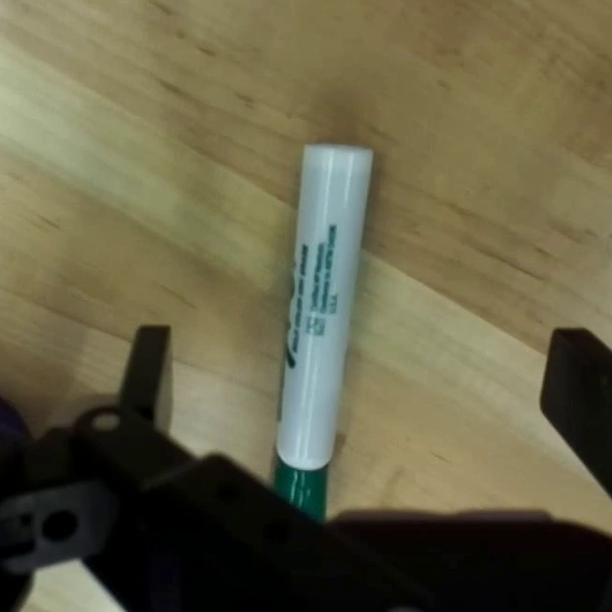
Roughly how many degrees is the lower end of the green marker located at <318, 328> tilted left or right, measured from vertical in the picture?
left by 6 deg
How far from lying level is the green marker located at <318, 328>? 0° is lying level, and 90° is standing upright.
2 deg
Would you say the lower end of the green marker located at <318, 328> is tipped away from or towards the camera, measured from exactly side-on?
away from the camera
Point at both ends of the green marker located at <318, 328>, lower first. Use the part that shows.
<298, 516> and <337, 145>
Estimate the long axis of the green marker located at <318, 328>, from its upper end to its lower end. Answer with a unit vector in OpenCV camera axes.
(-0.10, 0.95, 0.29)
